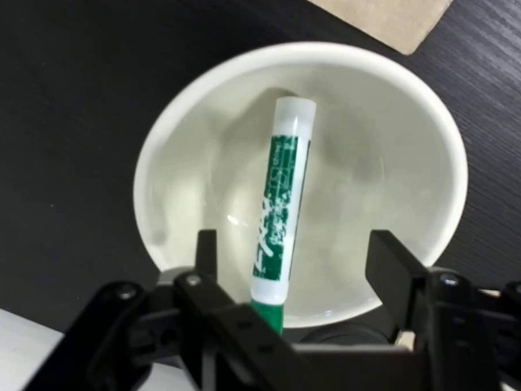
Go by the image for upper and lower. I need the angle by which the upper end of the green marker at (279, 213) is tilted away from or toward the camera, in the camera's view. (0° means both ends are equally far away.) 7 deg toward
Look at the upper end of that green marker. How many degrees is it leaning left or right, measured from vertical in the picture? 8 deg right
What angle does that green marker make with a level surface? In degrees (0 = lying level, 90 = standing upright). 25 deg
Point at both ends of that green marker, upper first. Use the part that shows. (296, 96) and (263, 330)
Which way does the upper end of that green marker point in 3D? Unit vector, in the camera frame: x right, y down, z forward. x=0.13, y=-0.99, z=-0.08
